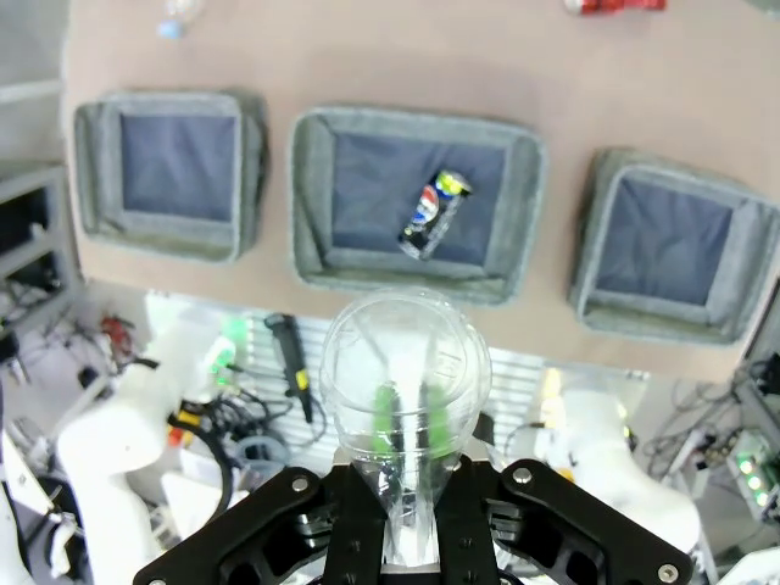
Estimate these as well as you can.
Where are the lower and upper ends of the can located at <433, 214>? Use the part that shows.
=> <409, 255> and <456, 173>
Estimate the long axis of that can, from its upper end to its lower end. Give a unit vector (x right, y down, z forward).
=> (-0.44, 0.78, 0.44)
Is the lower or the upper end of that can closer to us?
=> upper
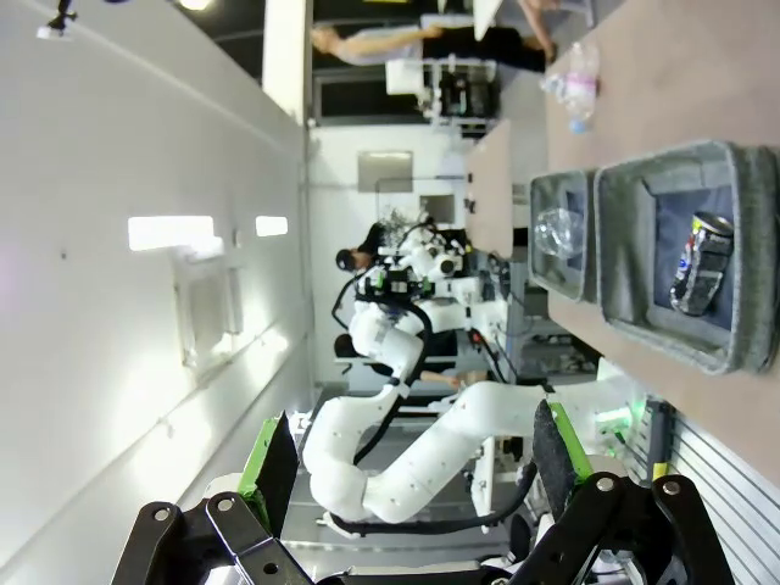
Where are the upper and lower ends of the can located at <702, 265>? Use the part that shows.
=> <719, 215> and <683, 313>
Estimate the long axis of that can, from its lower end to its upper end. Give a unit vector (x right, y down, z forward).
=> (0.01, -0.83, -0.56)
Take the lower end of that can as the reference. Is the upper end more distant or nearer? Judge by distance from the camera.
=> nearer
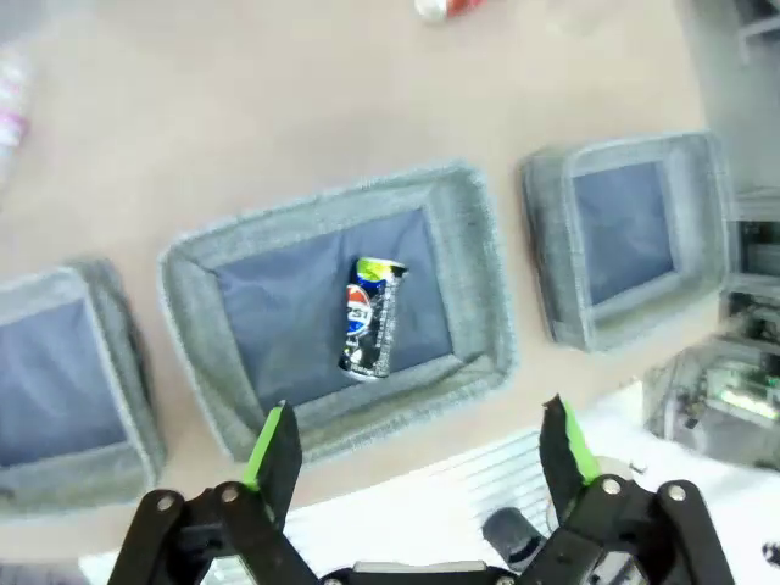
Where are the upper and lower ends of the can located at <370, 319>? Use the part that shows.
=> <377, 258> and <364, 381>
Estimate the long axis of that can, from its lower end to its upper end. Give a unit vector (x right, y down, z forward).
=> (0.11, -0.99, -0.12)
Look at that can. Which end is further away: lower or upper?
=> lower
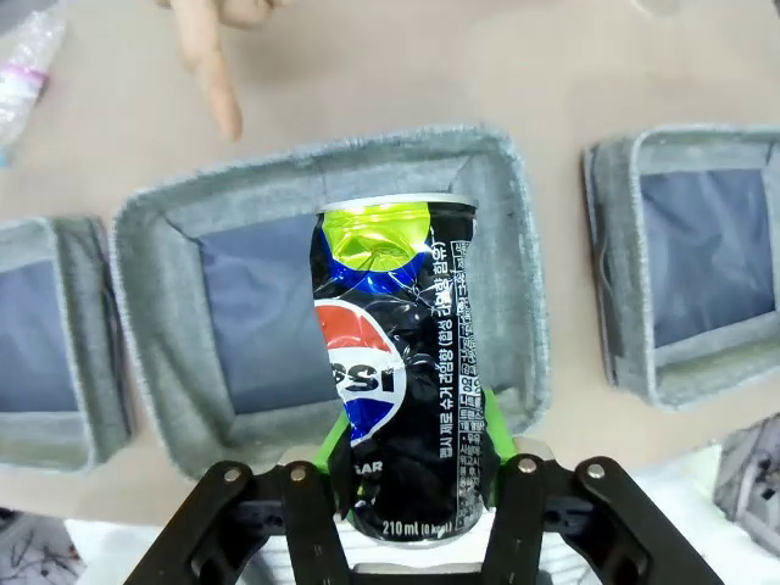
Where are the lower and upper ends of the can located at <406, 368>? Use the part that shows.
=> <423, 542> and <388, 195>
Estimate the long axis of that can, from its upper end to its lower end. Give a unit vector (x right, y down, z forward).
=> (0.10, 0.99, 0.07)
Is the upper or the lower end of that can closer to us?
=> upper
